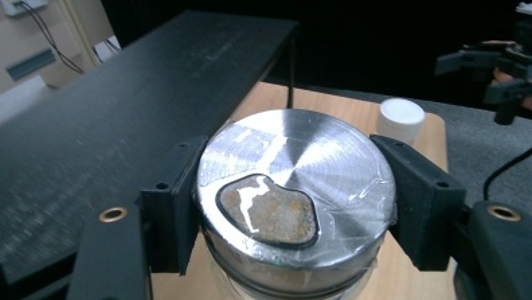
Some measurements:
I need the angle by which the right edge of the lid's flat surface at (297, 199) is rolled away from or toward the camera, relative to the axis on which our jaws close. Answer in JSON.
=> {"direction": "toward", "degrees": 1}
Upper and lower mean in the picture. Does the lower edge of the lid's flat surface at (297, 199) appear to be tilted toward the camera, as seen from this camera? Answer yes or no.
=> yes
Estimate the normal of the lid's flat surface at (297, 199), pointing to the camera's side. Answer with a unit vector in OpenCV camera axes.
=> x=0.00, y=-0.63, z=-0.77
